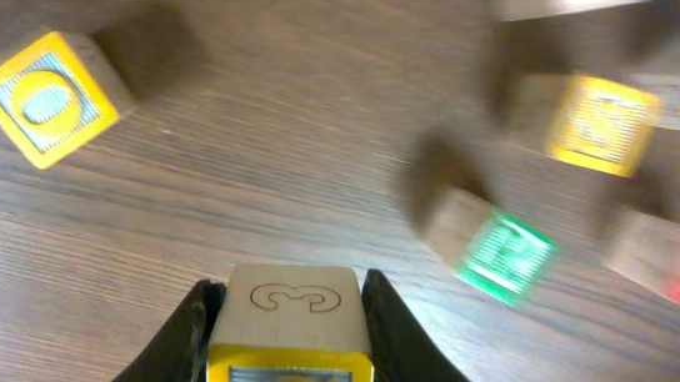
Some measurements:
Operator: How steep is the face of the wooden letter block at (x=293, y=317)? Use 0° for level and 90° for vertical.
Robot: 82 deg.
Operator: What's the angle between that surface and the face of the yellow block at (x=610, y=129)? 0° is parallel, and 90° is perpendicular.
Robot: 87 deg.
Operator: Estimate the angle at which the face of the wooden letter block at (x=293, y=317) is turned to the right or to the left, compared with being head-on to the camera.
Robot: 2 deg right.
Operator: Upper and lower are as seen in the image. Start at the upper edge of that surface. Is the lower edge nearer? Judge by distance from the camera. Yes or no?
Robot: Yes.
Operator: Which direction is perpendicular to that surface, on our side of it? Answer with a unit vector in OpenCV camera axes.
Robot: (0.06, -0.90, -0.43)
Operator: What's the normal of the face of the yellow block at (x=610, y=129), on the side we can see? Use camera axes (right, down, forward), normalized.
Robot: (0.23, 0.39, -0.89)
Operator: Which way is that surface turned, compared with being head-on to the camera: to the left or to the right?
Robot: Right.
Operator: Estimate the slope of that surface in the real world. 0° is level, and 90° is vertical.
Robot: 5 deg.
